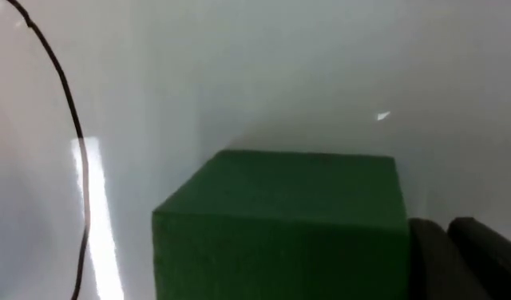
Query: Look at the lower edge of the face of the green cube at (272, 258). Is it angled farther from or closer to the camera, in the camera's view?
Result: Farther
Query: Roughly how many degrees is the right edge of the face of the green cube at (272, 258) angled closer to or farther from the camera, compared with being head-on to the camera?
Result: 11 degrees closer
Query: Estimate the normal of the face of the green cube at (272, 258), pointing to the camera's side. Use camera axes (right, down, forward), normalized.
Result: (-0.22, 0.12, -0.97)
